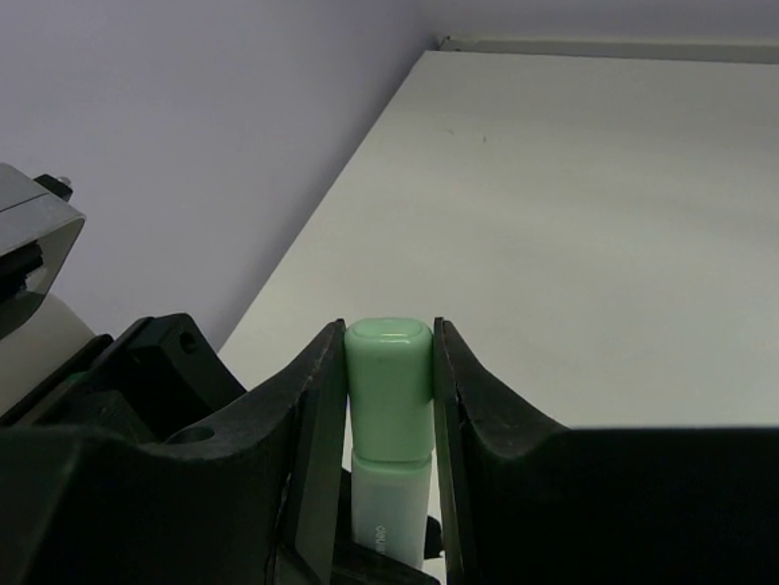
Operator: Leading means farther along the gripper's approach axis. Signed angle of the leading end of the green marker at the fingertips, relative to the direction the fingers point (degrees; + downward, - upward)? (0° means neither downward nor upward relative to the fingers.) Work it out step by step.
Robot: Ends: upper (391, 318); lower (389, 567)
Axis, lower to upper (right, down, forward): x=0.00, y=-0.89, z=-0.45
Fingers: x=0.02, y=-0.80, z=0.60
Result: -64
